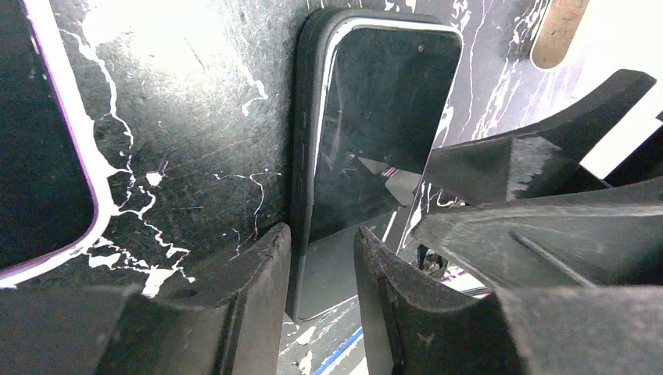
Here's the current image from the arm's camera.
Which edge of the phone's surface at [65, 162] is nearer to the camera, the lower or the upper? Upper.
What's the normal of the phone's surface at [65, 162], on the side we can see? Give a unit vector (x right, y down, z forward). (0.65, 0.44, -0.62)
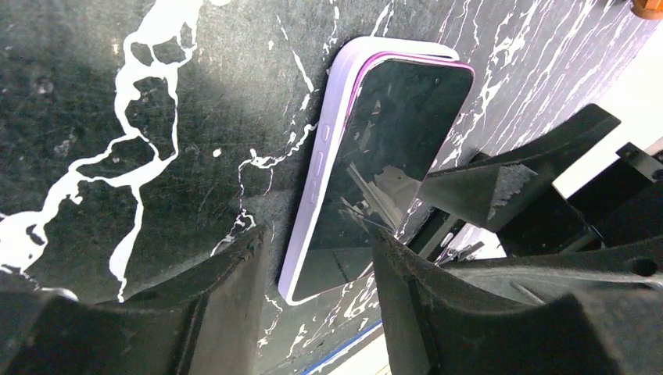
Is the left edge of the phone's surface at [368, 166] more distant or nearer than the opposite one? Nearer.
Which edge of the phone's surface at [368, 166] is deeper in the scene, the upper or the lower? Lower.
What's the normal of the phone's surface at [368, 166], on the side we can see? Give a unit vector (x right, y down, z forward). (0.55, 0.60, -0.58)
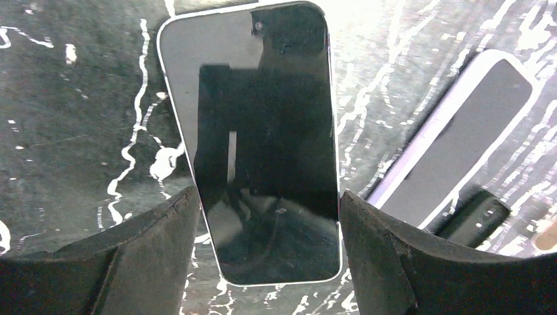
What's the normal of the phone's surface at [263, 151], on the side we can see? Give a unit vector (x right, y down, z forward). (-0.01, 0.34, -0.94)
